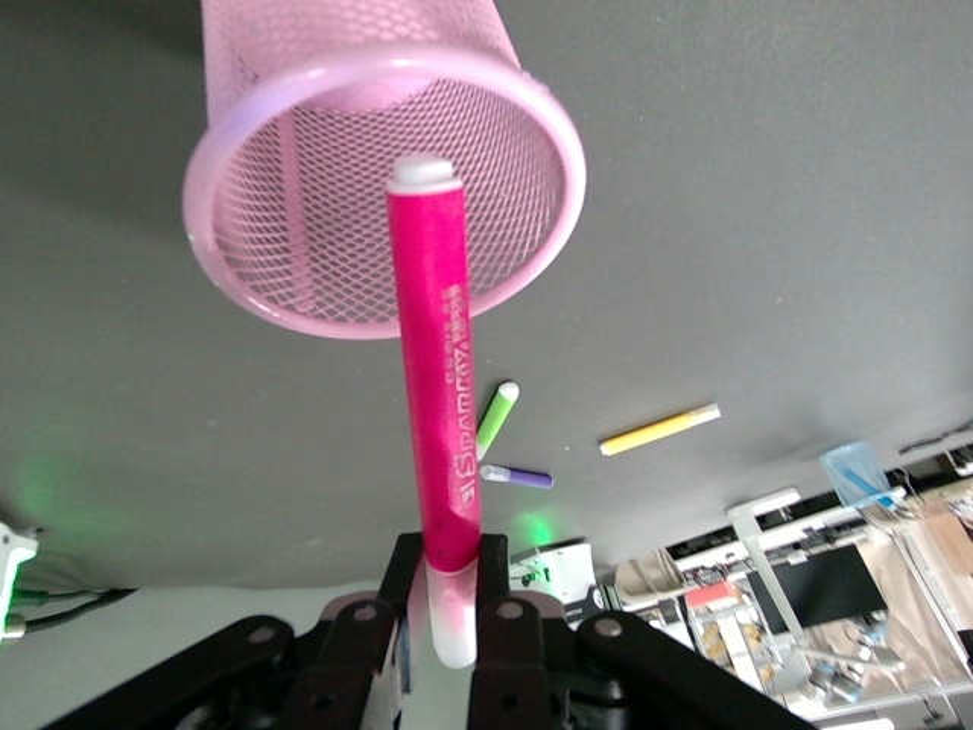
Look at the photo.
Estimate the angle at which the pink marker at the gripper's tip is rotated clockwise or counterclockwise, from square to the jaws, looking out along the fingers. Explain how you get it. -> Ends: lower x=460, y=666; upper x=426, y=155
Axis, upper to lower (right, down, forward): (0.02, 0.89, 0.46)
Fingers: (0.01, -0.08, 1.00)
Result: 0°.
